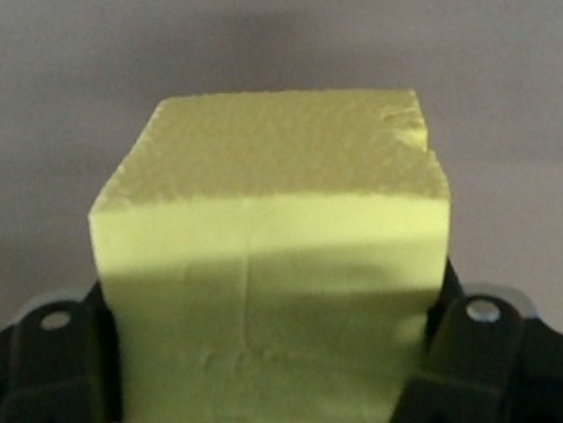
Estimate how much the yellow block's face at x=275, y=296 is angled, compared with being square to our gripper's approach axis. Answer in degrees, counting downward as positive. 1
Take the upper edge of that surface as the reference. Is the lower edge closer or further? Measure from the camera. Further.
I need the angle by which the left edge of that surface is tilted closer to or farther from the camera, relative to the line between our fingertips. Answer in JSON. {"direction": "none", "degrees": 0}
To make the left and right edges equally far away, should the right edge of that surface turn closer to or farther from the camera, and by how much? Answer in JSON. {"turn": "farther", "degrees": 5}
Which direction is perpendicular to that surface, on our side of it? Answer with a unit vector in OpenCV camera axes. (-0.07, 0.43, -0.90)
